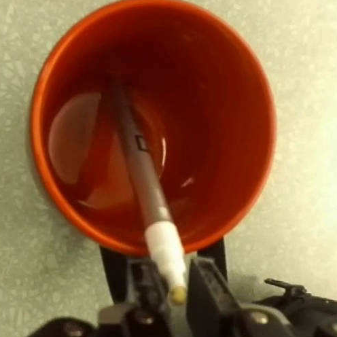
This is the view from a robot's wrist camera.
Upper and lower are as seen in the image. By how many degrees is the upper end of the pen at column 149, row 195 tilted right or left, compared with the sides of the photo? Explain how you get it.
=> Ends: upper column 117, row 88; lower column 181, row 301
Result: left by 17°
